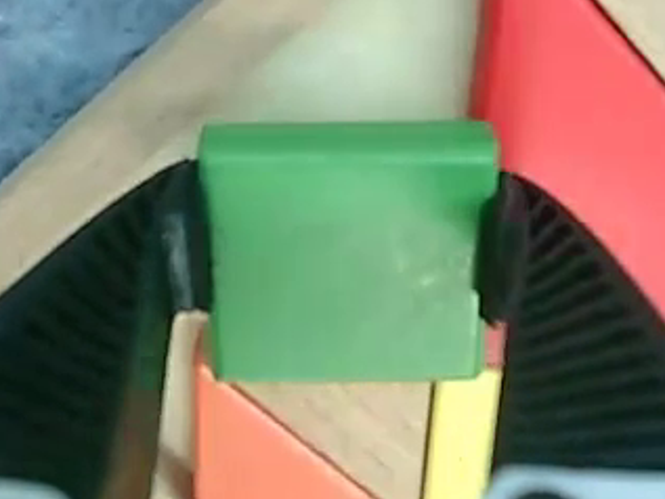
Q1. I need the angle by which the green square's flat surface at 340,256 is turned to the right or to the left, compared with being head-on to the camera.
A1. Right by 1 deg.

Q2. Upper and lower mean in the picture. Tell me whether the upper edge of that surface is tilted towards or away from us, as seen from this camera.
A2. Towards.

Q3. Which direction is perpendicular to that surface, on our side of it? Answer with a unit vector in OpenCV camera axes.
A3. x=0.00, y=0.56, z=-0.83

